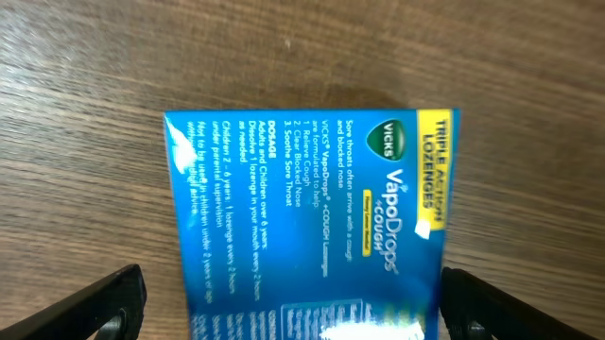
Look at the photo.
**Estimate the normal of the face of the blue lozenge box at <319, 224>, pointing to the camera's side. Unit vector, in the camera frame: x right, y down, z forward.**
x=0.12, y=0.14, z=-0.98

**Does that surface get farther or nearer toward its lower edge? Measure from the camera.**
farther

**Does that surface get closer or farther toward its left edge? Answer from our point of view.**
closer

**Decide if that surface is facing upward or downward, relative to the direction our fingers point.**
up

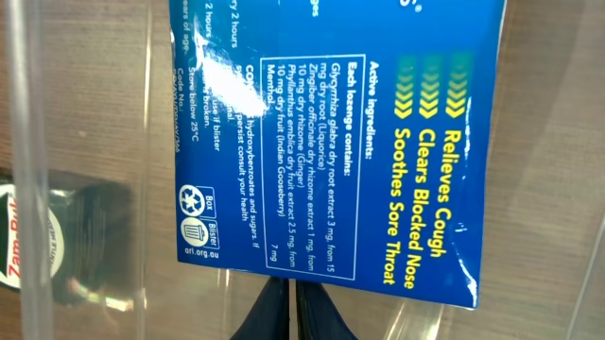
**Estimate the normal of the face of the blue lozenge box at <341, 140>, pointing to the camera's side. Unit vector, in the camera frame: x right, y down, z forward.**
x=-0.18, y=0.16, z=-0.97

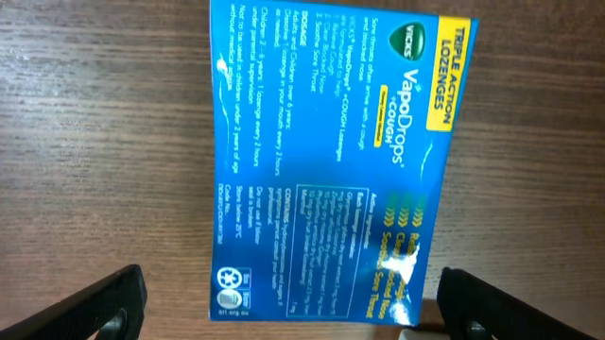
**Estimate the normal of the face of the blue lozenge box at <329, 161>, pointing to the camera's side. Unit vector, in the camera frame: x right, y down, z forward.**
x=0.06, y=0.23, z=-0.97

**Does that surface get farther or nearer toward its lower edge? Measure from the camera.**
farther

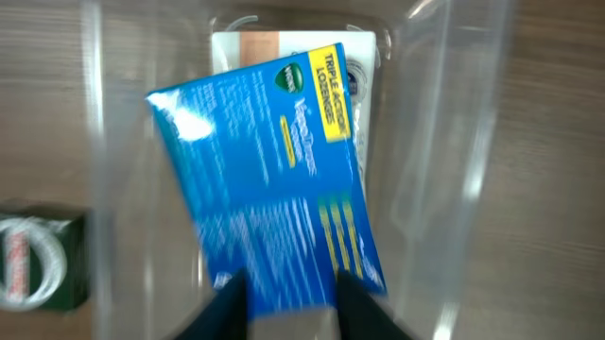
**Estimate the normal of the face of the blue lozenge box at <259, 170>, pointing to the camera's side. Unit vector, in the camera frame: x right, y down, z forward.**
x=-0.10, y=0.03, z=-0.99

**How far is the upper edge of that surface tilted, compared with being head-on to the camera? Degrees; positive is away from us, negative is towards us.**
-2

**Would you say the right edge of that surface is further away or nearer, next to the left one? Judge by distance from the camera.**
nearer

